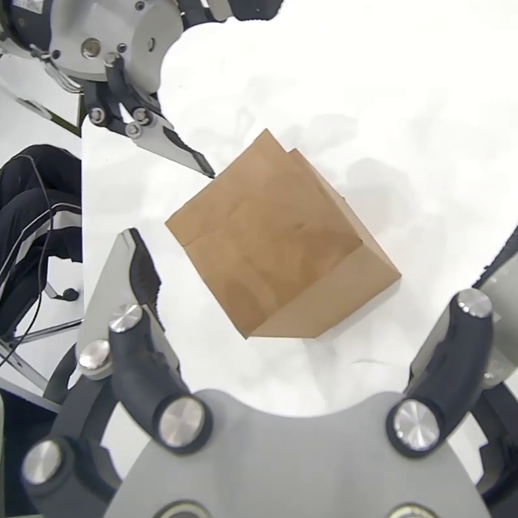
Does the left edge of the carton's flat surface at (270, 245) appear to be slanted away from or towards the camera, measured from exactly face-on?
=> away
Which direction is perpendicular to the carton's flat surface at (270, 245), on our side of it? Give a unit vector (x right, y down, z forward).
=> x=-0.45, y=-0.07, z=-0.89
